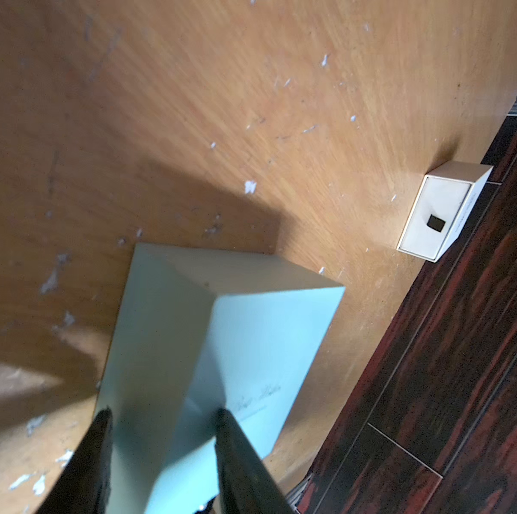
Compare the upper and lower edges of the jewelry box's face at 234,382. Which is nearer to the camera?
Upper.

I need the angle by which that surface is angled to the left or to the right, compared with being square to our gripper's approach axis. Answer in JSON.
{"direction": "right", "degrees": 36}

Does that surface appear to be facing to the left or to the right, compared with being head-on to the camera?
Right.

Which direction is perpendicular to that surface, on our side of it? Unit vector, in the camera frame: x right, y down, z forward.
(0.80, 0.35, -0.49)

